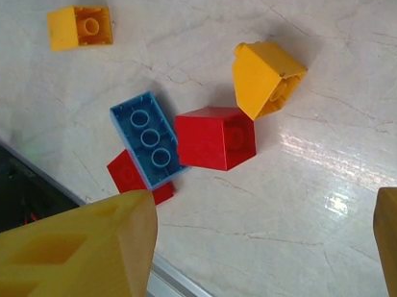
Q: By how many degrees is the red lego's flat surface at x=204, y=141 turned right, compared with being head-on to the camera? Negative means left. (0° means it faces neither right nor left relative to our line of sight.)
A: -41
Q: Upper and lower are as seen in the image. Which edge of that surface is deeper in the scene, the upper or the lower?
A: The lower edge.
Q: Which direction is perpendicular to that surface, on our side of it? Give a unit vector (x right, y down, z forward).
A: [-0.65, 0.26, -0.72]
